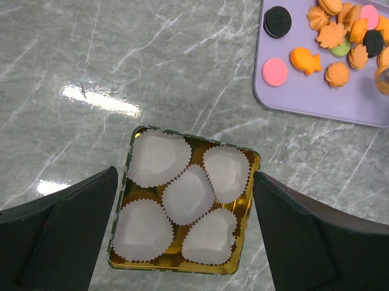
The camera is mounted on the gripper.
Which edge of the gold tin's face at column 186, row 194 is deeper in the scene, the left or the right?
right
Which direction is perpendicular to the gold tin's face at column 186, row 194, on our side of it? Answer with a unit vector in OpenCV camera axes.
(0.25, 0.03, -0.97)
